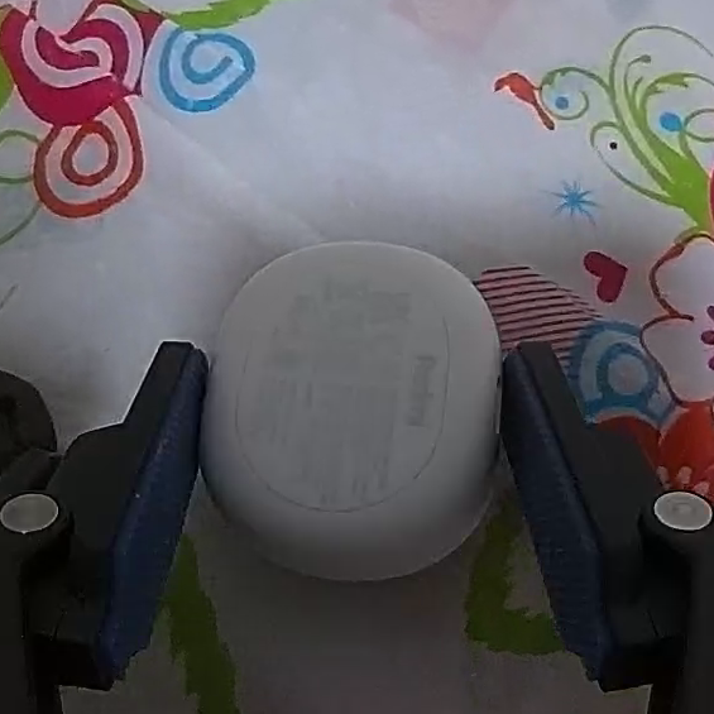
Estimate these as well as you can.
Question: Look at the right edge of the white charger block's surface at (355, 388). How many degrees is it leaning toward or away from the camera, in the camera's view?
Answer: 6 degrees toward

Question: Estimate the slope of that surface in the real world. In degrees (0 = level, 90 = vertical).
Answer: 1 degree

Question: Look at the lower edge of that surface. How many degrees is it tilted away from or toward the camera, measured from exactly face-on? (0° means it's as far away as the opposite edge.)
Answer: 19 degrees toward

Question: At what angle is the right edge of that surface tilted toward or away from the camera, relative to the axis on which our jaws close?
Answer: 6 degrees toward

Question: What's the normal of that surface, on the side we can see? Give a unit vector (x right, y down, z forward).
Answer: [-0.10, -0.36, -0.93]

